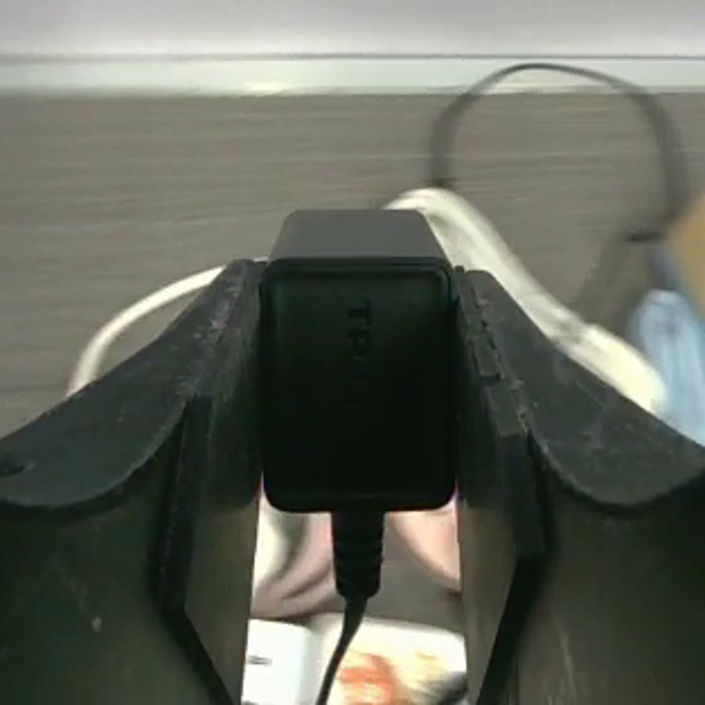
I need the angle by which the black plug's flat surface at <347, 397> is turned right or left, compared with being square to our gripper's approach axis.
2 degrees right

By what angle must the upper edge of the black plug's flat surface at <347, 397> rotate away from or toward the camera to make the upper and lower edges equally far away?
turn it 20 degrees away from the camera

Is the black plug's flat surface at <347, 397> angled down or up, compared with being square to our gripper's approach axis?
up

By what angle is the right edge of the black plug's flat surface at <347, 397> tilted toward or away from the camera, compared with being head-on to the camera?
0 degrees

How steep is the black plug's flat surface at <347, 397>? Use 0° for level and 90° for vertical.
37 degrees

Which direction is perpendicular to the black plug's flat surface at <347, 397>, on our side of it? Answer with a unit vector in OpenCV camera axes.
[0.00, 0.30, -0.95]

